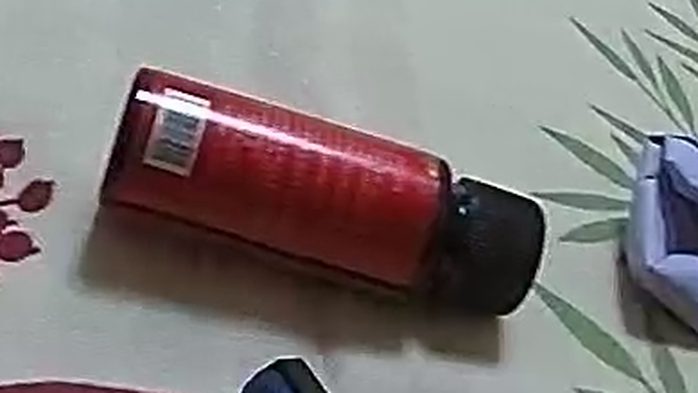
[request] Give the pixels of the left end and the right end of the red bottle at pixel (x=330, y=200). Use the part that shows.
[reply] (x=119, y=127) and (x=538, y=274)
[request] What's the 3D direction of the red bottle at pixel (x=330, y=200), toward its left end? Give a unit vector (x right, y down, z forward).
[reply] [-0.92, -0.32, -0.21]
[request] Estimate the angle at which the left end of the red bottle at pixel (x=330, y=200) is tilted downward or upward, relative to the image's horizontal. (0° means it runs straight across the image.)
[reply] 19° upward
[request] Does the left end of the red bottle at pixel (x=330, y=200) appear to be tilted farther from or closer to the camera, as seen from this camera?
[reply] Closer to the camera
